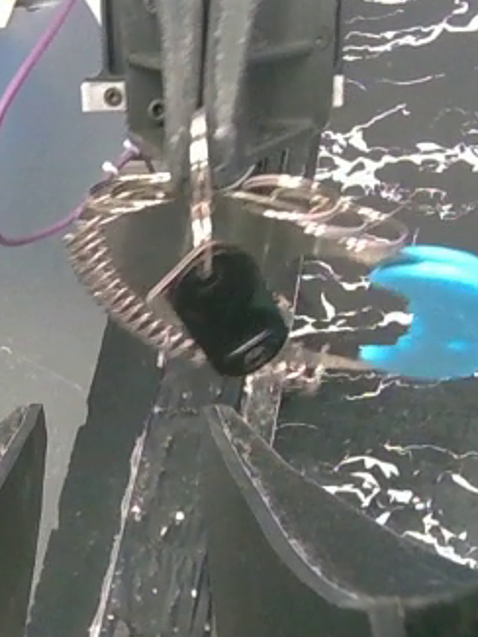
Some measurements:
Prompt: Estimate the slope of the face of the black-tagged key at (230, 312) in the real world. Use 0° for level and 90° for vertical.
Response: 49°

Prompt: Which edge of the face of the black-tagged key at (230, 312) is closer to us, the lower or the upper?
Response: the upper edge

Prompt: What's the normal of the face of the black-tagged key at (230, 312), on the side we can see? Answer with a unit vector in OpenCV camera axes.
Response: [0.10, 0.30, -0.95]

